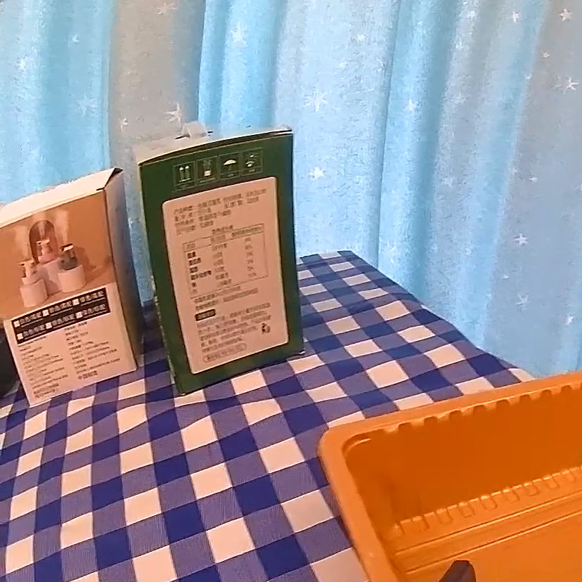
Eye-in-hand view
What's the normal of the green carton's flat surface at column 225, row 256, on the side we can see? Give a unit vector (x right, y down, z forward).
[0.32, 0.32, -0.89]
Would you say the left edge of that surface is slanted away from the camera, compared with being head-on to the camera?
no
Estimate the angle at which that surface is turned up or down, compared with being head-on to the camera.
15° down
